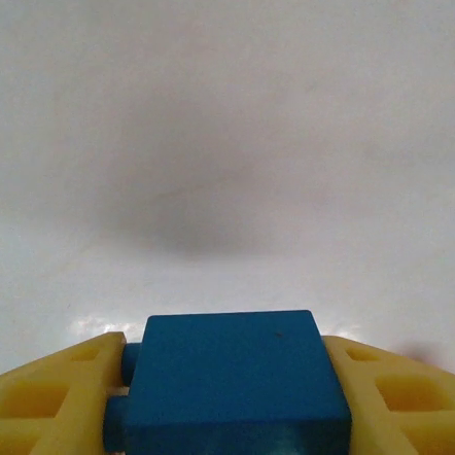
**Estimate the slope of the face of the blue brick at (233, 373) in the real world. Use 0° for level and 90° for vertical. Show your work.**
Normal (right, down, forward): [0.00, -0.93, -0.37]
Up: [0.14, 0.25, -0.96]
Result: 83 deg.

